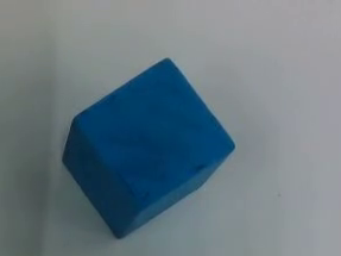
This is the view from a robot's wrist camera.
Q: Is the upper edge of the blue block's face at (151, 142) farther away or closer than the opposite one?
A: farther away
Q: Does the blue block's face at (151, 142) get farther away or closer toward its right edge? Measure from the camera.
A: farther away
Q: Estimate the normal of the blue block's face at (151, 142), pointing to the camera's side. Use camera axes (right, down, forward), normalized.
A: (0.22, -0.38, -0.90)
